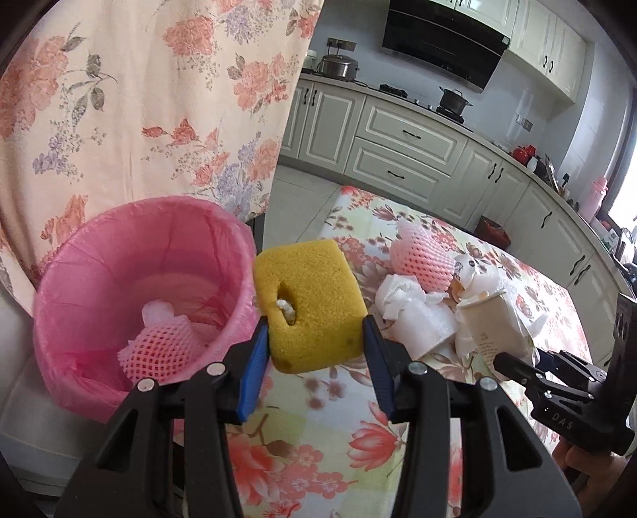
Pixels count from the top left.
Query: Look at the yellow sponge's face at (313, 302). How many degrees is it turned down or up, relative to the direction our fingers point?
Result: up by 42 degrees
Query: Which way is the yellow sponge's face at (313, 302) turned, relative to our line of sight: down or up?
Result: up
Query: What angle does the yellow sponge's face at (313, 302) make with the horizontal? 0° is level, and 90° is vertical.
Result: 17 degrees
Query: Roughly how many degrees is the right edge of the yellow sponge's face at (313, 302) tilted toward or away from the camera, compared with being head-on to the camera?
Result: away from the camera by 6 degrees
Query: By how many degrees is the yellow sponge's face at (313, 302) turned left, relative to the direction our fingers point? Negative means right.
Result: -7
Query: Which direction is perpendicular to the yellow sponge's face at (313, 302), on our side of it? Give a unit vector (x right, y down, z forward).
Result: x=0.11, y=-0.46, z=-0.88
